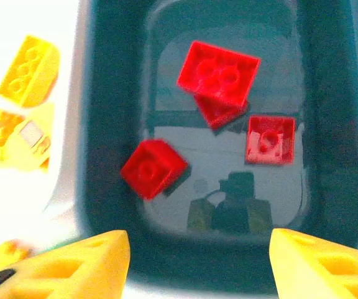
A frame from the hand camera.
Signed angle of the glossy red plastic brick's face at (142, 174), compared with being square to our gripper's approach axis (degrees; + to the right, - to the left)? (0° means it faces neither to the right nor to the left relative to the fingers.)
-7
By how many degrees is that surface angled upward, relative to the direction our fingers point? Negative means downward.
33
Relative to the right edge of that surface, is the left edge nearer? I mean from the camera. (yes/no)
No.
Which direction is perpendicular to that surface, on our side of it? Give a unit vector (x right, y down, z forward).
[-0.18, -0.11, -0.98]
